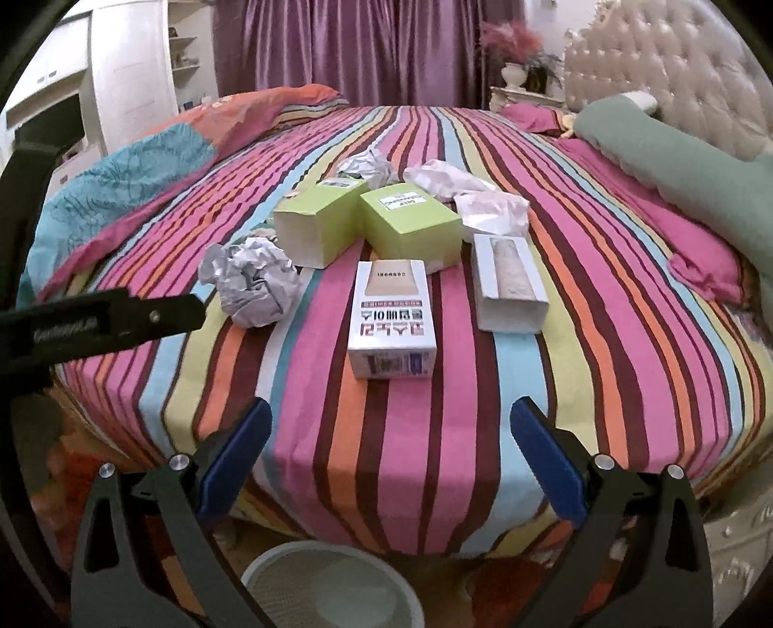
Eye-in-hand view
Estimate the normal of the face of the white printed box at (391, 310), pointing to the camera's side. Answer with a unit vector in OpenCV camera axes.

[-0.04, -0.68, -0.73]

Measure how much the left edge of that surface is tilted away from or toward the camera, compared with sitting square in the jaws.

away from the camera by 2 degrees

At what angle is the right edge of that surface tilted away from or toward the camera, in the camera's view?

toward the camera by 2 degrees

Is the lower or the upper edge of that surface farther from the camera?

the upper edge

